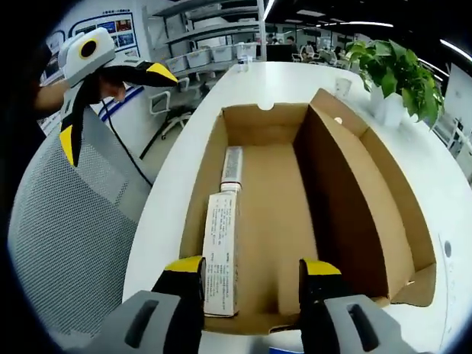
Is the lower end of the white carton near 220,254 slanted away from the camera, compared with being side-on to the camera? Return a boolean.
False

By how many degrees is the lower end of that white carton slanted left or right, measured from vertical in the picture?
Left by 2°

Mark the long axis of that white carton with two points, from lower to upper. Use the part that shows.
220,316 and 224,191

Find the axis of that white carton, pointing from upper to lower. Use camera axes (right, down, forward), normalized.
[-0.03, 0.75, -0.66]

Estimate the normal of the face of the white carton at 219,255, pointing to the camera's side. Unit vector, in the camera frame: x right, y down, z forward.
[-0.11, -0.66, -0.74]

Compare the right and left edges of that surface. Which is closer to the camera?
Right

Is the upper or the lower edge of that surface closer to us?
Lower

